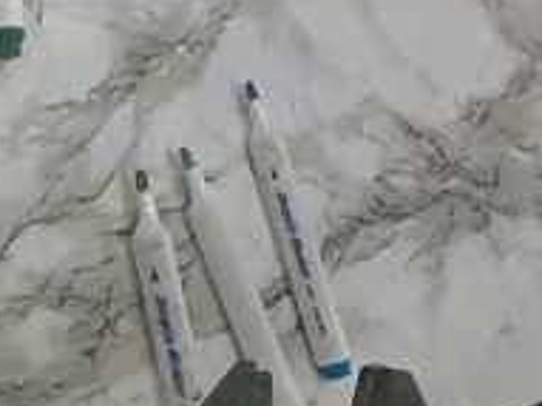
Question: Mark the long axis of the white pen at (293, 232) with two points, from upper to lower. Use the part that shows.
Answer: (246, 83) and (339, 379)

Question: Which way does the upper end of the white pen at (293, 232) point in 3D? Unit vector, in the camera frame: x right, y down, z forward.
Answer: x=-0.30, y=-0.95, z=-0.09

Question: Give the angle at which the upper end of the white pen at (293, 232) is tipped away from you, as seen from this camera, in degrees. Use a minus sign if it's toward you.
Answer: -7

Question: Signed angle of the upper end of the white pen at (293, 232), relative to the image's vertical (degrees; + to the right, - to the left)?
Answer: -18

